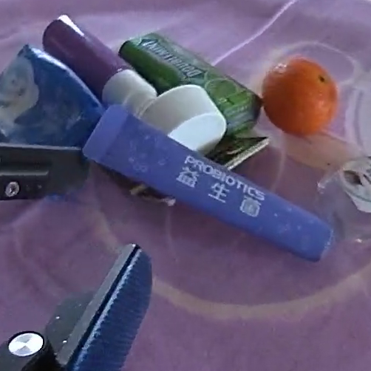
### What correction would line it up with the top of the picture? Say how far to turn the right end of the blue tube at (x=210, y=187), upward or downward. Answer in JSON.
{"turn": "up", "degrees": 27}

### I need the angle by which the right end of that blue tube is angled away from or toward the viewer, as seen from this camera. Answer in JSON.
{"direction": "away", "degrees": 11}

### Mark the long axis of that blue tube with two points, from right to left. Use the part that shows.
(x=329, y=246) and (x=93, y=126)

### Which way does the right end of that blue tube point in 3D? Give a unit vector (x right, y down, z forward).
[0.89, 0.45, 0.13]

